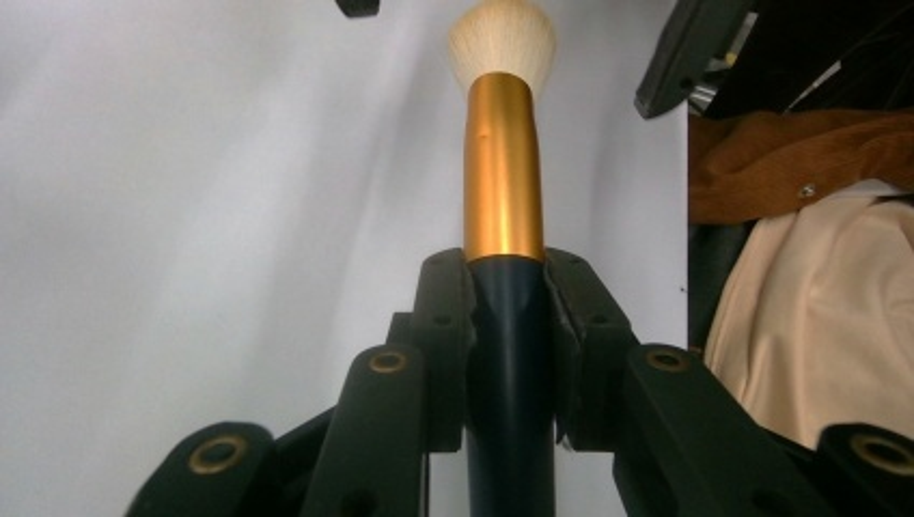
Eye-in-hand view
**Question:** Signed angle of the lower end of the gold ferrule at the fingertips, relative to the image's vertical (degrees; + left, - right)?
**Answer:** -1

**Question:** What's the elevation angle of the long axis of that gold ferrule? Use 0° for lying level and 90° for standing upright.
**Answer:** 3°

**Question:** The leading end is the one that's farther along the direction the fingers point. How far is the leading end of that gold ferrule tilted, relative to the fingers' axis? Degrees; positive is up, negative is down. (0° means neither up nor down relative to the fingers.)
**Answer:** 52

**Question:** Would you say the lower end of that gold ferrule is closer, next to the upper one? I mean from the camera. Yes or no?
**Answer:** yes

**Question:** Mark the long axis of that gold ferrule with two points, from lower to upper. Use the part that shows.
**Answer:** (503, 260) and (501, 73)

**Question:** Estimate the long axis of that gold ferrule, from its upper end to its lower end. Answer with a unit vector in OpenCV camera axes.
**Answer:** (-0.02, 0.93, -0.36)

